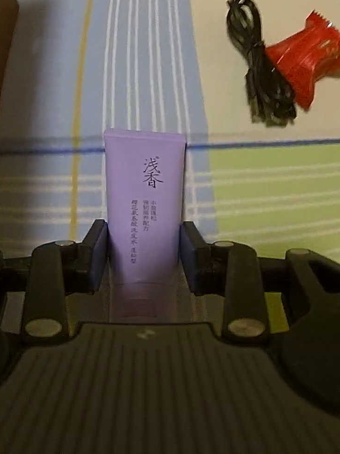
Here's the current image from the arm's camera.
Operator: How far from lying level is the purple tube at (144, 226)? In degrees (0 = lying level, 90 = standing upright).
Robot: 30°
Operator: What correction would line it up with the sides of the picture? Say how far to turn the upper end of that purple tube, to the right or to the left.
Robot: turn it left by 2°
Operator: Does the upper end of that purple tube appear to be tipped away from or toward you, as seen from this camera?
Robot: toward
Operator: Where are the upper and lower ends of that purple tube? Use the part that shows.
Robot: (147, 128) and (141, 323)
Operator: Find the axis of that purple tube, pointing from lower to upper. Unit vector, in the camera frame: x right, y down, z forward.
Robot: x=0.04, y=-0.95, z=-0.31
